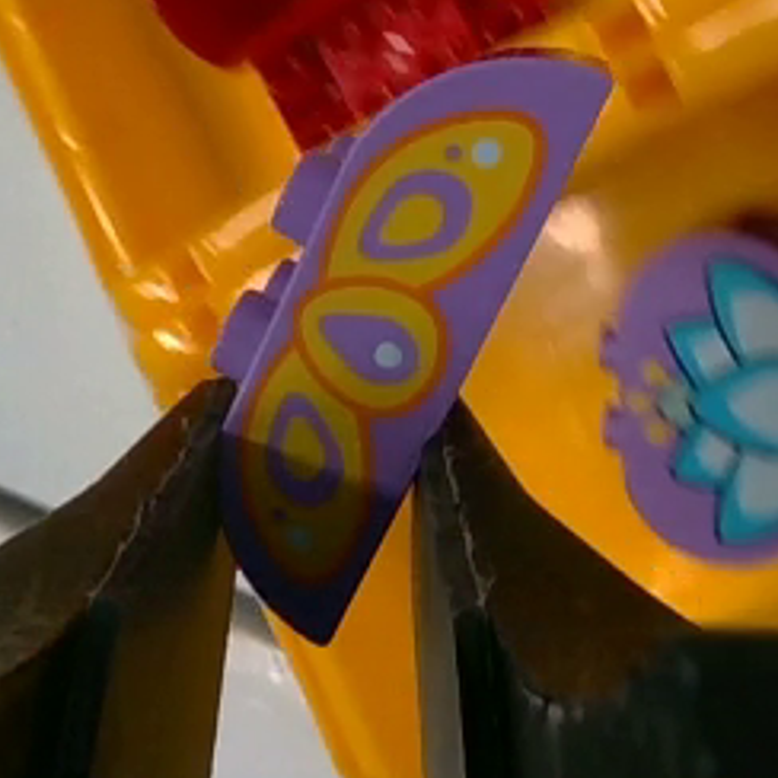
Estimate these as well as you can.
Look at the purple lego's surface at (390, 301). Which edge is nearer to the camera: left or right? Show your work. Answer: Normal (right, down, forward): x=-0.19, y=0.33, z=-0.93
Result: The right edge.
